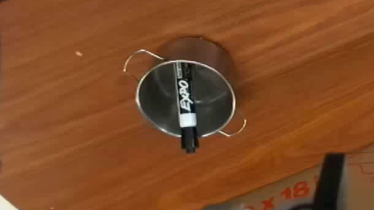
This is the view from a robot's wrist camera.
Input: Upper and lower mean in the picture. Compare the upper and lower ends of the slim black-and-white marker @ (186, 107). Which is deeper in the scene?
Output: The upper end.
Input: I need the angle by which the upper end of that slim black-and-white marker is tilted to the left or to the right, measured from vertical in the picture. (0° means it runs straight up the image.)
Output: To the left by 6°.
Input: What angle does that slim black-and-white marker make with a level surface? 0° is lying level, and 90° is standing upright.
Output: 42°.
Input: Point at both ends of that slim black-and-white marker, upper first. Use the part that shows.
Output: (181, 61) and (191, 152)
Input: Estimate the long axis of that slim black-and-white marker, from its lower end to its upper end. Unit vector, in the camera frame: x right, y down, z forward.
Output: [-0.09, -0.97, 0.20]
